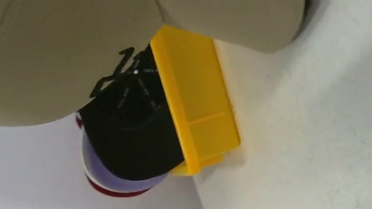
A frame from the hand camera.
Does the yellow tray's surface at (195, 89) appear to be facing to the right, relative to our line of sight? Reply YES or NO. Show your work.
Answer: Normal (right, down, forward): x=0.35, y=-0.25, z=-0.90
Result: YES
